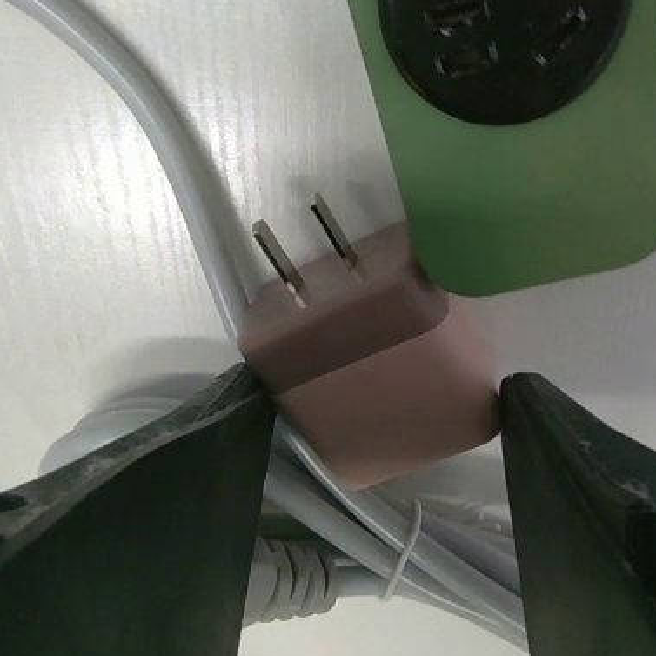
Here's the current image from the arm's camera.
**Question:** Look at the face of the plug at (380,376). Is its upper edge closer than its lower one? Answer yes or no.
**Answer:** Yes.

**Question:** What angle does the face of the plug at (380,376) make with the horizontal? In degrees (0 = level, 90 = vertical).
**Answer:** 2 degrees.

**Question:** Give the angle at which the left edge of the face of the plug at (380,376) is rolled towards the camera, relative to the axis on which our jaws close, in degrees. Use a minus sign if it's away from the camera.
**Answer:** -1

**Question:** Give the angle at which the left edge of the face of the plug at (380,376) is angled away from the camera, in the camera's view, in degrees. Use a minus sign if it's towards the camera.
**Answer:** 3

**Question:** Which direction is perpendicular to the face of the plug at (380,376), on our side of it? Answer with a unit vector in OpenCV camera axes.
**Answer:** x=-0.10, y=0.53, z=-0.84

